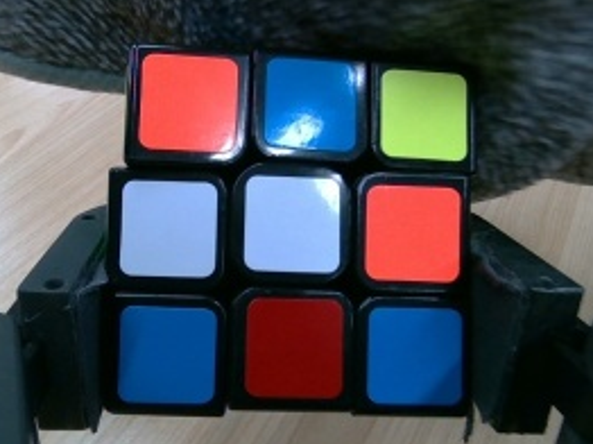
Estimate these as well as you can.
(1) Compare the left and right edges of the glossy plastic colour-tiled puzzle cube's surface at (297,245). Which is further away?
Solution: the right edge
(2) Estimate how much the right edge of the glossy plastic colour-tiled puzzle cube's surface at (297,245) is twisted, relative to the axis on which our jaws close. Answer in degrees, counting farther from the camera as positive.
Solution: 0
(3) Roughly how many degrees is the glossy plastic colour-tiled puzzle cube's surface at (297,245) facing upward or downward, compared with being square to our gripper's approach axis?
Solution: 22° upward
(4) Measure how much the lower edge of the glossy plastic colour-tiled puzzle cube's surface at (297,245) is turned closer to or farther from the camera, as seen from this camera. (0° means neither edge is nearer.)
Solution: 3° closer to the camera
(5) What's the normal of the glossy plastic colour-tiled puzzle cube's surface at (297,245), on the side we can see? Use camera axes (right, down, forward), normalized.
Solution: [0.15, -0.09, -0.98]
